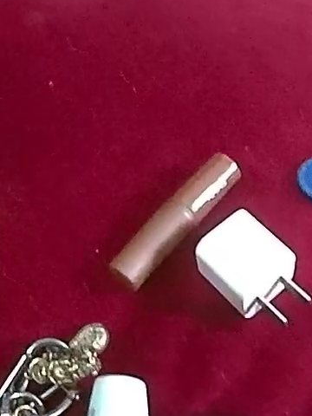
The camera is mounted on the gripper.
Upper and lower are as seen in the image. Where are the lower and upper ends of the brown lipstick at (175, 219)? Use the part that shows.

(119, 279) and (233, 160)

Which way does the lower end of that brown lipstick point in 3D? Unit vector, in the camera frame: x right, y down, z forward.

[-0.66, 0.66, -0.35]

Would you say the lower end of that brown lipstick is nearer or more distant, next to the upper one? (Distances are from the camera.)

Nearer

